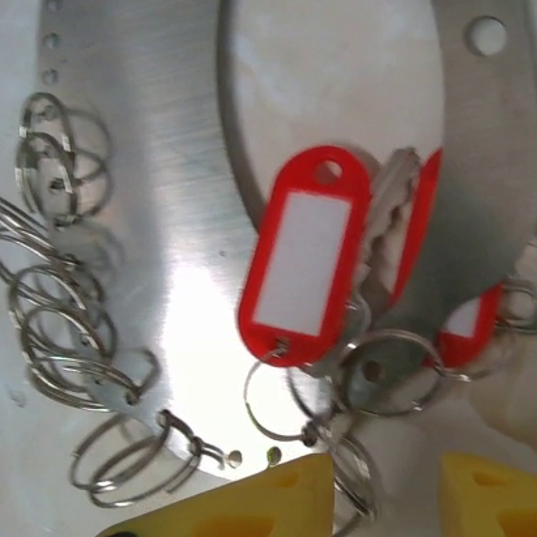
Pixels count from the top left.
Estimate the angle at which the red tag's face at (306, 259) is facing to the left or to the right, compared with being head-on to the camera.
17 degrees to the left

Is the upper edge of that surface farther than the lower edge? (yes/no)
yes

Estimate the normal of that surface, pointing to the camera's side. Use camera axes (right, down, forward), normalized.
x=-0.34, y=-0.26, z=-0.90

